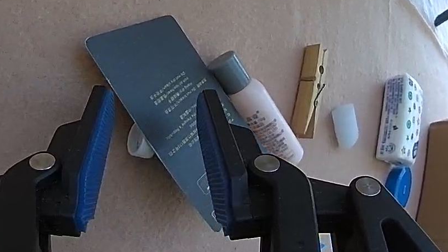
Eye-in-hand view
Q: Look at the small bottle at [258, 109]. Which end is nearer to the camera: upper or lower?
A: The upper end.
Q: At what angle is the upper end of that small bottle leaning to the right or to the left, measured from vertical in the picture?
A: 37 degrees to the left.
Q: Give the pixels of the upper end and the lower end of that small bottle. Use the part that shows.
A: [217, 56] and [298, 163]
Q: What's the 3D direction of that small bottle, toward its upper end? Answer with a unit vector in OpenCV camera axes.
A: [-0.58, -0.72, -0.38]
